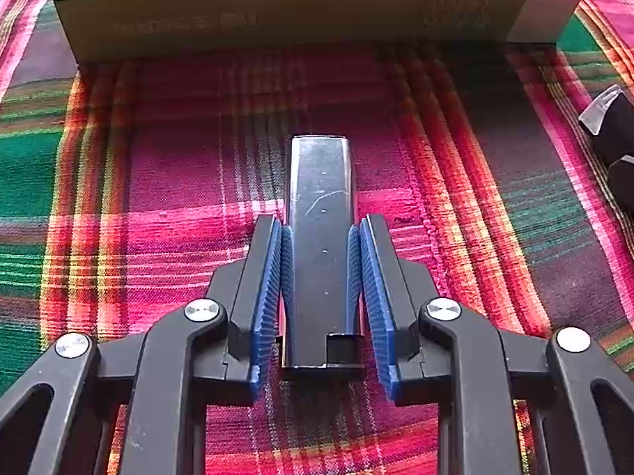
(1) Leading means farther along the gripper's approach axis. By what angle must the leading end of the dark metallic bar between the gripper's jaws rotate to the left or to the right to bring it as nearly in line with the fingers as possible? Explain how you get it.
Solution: Ends: upper (317, 135); lower (321, 379)
Axis, lower to upper (right, down, forward): (-0.01, -0.91, 0.42)
Fingers: (-0.01, -0.52, 0.85)
Result: 0°
